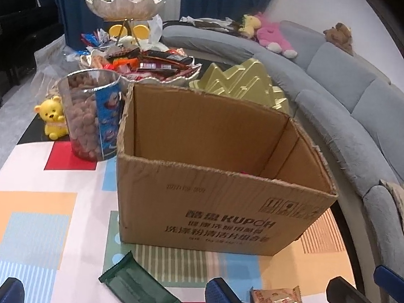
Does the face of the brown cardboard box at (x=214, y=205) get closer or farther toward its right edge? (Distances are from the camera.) farther
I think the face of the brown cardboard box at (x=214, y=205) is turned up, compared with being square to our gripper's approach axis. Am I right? no
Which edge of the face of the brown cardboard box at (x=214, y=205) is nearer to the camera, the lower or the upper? upper
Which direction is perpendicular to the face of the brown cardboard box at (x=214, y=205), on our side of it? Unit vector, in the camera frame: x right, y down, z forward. [0.09, 0.65, -0.75]
